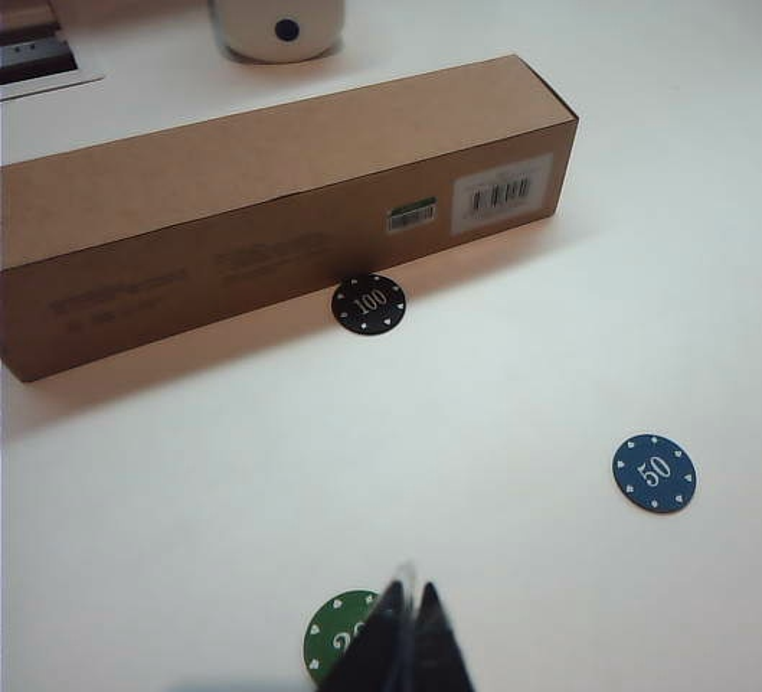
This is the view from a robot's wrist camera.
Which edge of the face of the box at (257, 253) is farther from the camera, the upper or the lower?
lower

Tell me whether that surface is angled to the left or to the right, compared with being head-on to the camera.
right

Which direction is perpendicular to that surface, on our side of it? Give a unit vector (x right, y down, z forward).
x=0.39, y=0.72, z=-0.57

